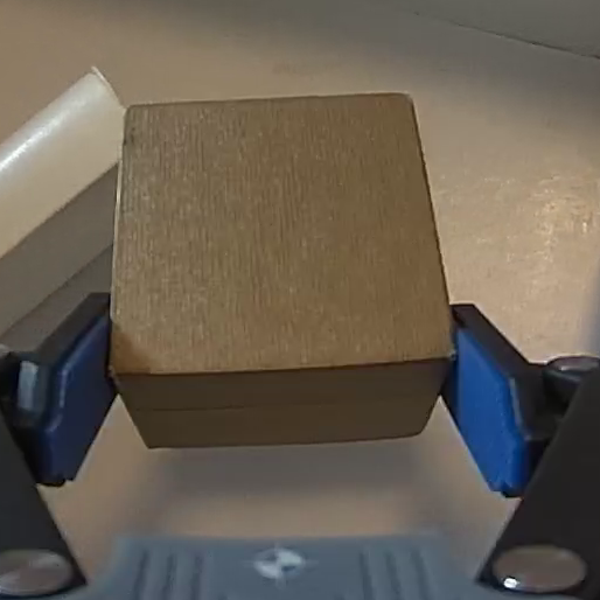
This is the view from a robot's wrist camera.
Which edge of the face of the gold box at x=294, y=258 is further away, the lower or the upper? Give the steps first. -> Normal (right, down, forward): (0.01, -0.43, -0.90)
Result: upper
